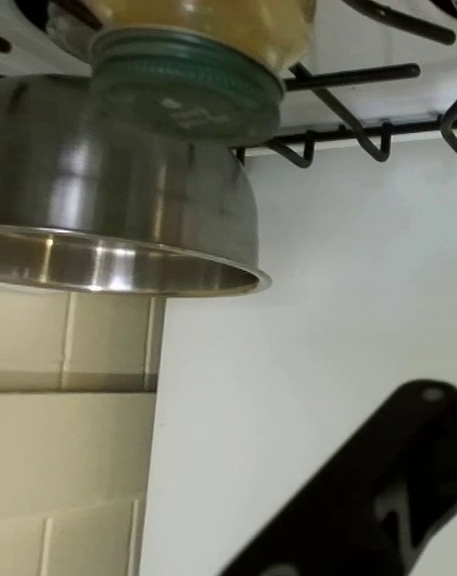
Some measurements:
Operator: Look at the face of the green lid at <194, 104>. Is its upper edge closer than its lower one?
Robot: Yep.
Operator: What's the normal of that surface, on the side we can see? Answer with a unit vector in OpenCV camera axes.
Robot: (-0.05, 0.98, -0.17)
